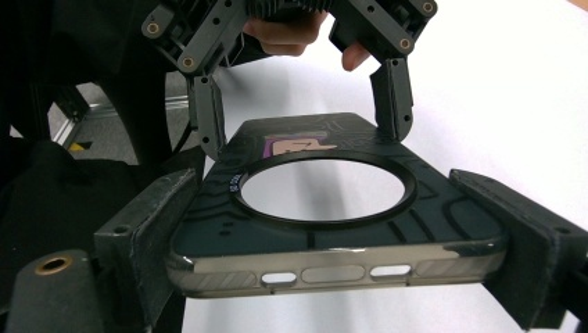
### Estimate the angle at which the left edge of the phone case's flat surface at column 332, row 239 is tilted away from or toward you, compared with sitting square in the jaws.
Away by 2°

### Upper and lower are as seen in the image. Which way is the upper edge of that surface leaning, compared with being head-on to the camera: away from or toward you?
Away

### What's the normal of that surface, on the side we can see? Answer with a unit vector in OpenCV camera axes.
[-0.03, -0.91, -0.41]

